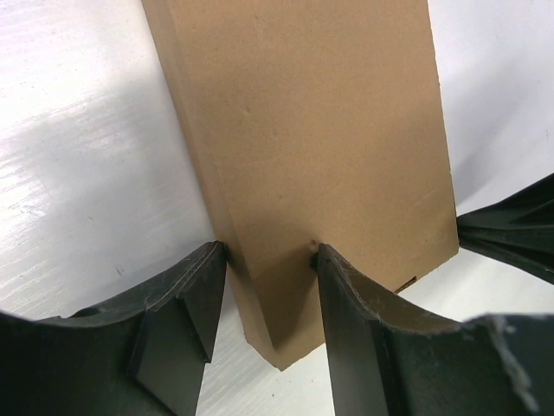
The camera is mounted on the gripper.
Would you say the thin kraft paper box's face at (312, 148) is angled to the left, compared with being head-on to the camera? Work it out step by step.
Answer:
Normal (right, down, forward): x=0.46, y=0.11, z=-0.88
Result: no
